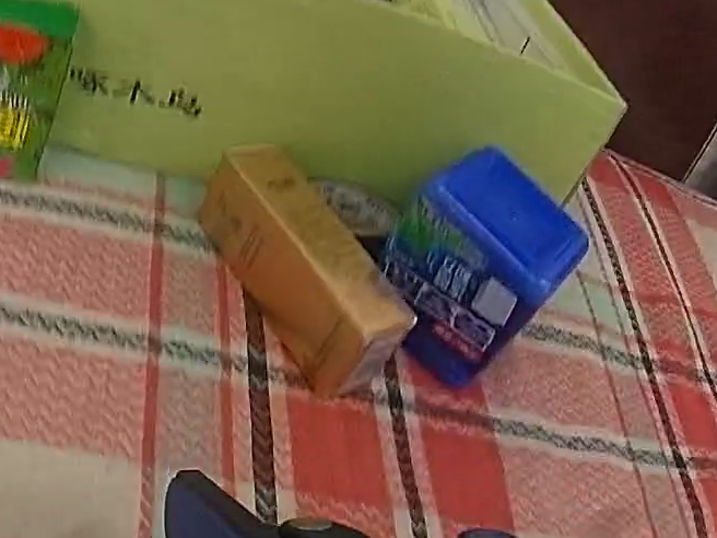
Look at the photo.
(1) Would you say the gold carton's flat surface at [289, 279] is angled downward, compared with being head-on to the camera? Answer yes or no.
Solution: Yes
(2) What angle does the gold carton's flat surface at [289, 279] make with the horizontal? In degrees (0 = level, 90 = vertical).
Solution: 87 deg
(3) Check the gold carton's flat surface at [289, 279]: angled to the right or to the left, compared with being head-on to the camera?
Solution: To the left
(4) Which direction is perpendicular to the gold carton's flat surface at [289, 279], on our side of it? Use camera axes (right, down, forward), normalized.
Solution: [-0.65, 0.15, -0.75]
